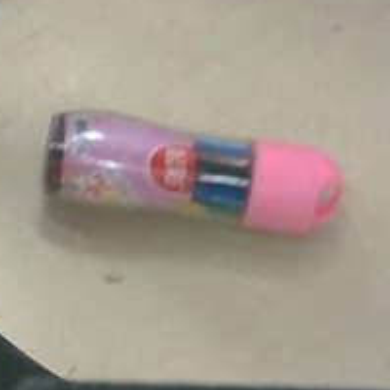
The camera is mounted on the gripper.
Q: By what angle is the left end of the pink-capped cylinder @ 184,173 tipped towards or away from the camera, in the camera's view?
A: 6 deg towards the camera
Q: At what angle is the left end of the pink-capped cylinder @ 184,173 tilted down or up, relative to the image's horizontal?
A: 11 deg up
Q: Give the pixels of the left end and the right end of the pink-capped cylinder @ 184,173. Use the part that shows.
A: 46,146 and 339,203
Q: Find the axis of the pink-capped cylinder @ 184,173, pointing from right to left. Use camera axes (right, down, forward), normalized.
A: x=-0.97, y=-0.20, z=-0.12
